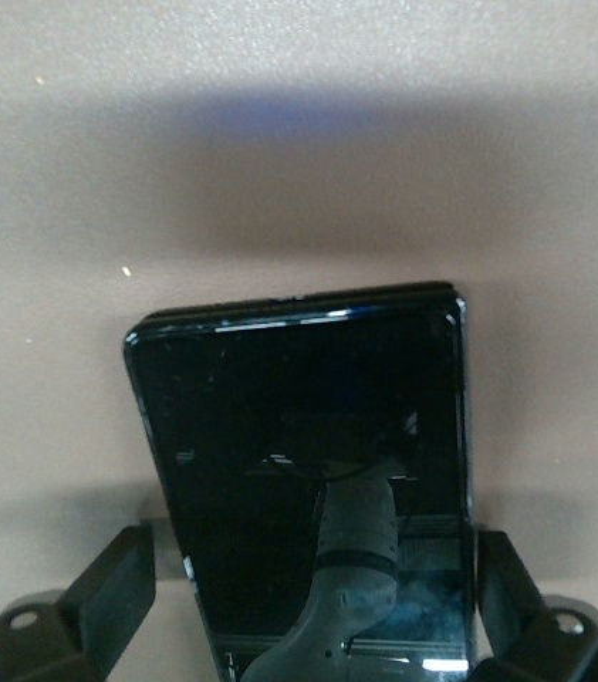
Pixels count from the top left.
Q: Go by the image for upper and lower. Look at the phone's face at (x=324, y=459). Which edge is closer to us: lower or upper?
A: The upper edge
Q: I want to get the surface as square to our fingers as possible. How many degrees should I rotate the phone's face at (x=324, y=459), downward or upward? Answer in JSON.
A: {"turn": "up", "degrees": 13}
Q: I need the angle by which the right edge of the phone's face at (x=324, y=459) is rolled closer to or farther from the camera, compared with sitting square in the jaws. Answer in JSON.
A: {"direction": "closer", "degrees": 2}
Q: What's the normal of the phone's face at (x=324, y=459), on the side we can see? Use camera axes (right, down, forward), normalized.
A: [-0.13, 0.33, -0.93]
